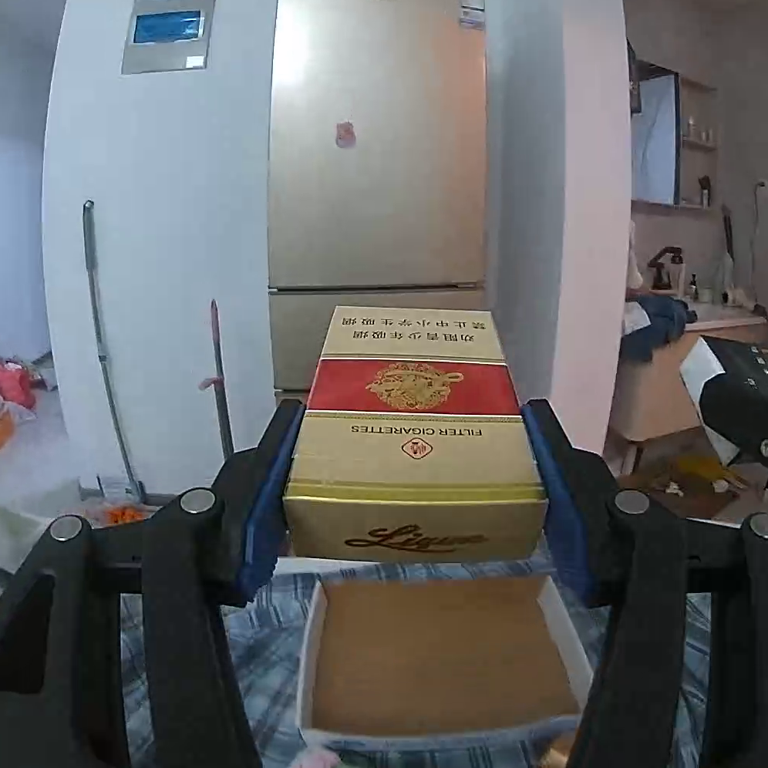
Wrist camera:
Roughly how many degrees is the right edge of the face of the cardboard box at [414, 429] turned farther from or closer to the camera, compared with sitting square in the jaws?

farther from the camera by 2 degrees

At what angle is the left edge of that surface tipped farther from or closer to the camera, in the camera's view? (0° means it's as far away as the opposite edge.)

closer to the camera by 4 degrees

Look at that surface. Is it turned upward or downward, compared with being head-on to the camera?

upward

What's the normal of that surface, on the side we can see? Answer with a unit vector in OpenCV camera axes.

[0.02, -0.81, -0.59]

